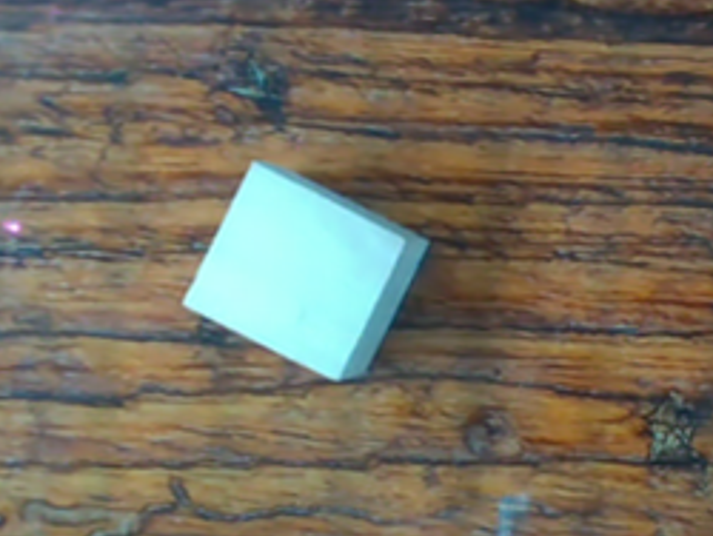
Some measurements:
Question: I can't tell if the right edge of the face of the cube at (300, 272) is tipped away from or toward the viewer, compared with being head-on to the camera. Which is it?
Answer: toward the viewer

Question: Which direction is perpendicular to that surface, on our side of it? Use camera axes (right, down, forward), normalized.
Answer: x=-0.18, y=-0.03, z=-0.98

